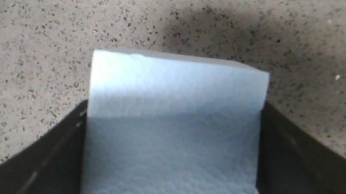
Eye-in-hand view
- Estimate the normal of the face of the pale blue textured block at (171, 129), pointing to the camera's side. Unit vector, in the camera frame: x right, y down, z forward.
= x=0.05, y=0.15, z=-0.99
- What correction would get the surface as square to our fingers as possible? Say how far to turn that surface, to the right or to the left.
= Turn it to the left by 3°
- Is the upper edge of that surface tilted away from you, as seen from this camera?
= Nope
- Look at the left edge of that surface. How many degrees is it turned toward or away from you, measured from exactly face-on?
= Toward me by 2°
